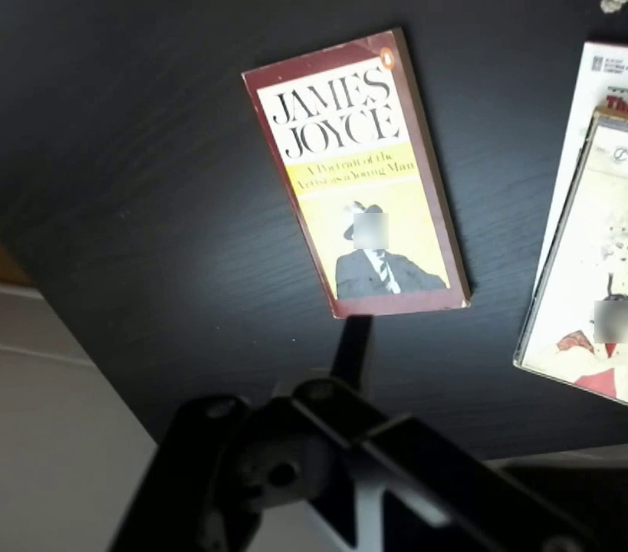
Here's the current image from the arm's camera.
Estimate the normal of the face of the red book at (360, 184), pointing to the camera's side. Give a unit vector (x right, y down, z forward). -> (-0.42, 0.47, -0.78)
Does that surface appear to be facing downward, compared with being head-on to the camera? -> yes
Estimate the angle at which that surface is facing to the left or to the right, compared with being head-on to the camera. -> left by 22 degrees
